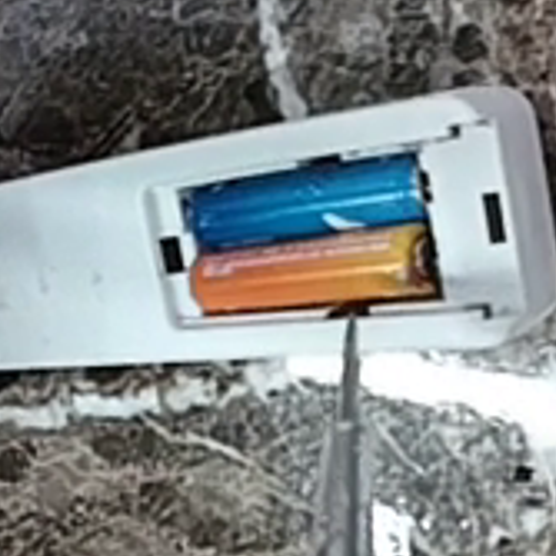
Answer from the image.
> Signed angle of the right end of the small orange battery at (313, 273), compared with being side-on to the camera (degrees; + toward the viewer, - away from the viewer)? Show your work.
Ends: right (434, 260); left (193, 287)
Axis, left to right (right, down, forward): (0.80, -0.09, -0.59)
Result: 35
